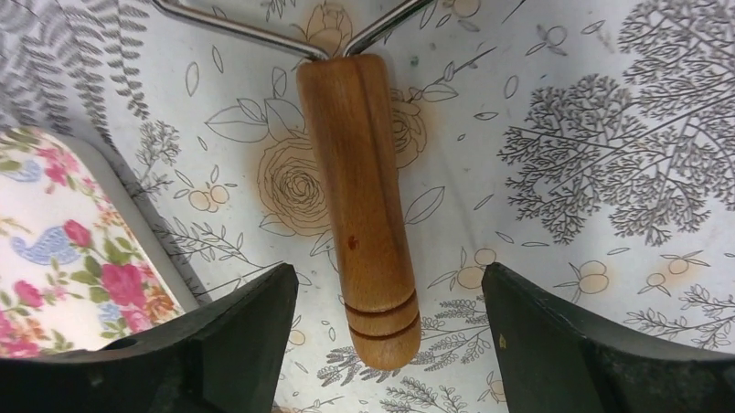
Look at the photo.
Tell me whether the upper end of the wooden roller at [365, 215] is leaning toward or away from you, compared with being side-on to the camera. Toward.
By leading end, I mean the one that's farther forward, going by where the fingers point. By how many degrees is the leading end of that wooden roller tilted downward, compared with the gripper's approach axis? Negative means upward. -59
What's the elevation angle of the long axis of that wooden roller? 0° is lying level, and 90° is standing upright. 2 degrees.
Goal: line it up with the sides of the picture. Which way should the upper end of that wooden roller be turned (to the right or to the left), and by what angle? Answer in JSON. {"turn": "right", "degrees": 10}
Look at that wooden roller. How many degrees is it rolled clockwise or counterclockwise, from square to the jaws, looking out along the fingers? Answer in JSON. {"direction": "CCW", "degrees": 9}
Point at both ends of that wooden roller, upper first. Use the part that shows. [338, 57] and [392, 369]
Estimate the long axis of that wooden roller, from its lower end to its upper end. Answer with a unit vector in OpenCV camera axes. x=-0.16, y=-0.95, z=-0.28
